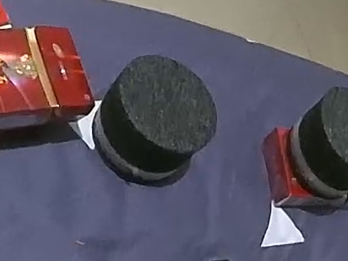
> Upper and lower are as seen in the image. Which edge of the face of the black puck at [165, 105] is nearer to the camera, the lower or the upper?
the lower edge
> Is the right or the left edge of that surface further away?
the right edge
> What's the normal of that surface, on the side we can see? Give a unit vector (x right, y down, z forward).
[0.48, -0.41, -0.78]
